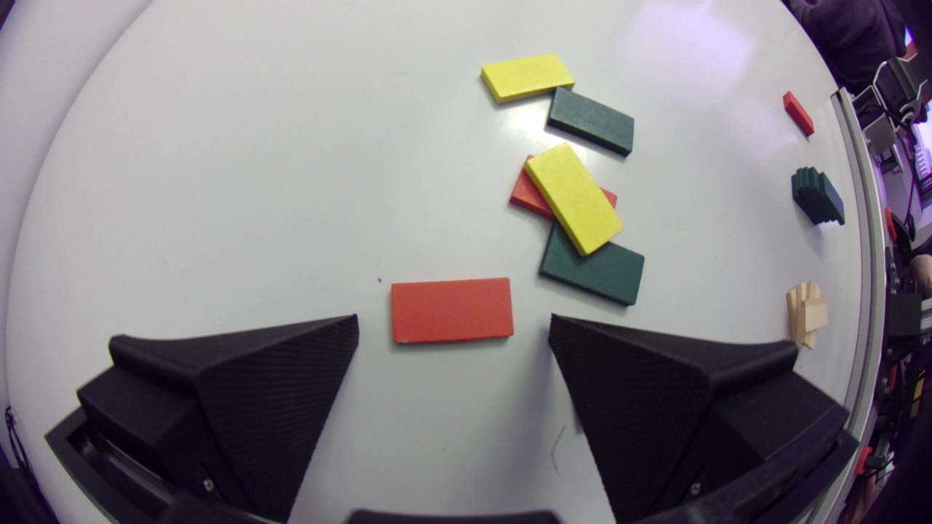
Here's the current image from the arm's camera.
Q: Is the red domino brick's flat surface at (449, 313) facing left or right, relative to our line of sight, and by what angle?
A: Right by 1°
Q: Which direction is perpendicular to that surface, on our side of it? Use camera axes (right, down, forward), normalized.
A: x=0.07, y=-0.20, z=-0.98
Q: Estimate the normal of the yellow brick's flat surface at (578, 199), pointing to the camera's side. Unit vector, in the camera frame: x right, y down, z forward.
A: x=0.10, y=-0.17, z=-0.98
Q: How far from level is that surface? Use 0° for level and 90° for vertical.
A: 2°
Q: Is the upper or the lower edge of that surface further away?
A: The upper edge
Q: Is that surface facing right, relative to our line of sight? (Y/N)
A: Y
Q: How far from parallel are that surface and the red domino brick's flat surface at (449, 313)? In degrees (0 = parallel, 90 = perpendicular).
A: 2°
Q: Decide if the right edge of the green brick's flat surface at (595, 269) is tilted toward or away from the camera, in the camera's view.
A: Away from the camera
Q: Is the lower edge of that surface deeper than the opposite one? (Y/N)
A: N
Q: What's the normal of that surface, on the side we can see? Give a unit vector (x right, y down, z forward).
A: x=0.09, y=-0.16, z=-0.98
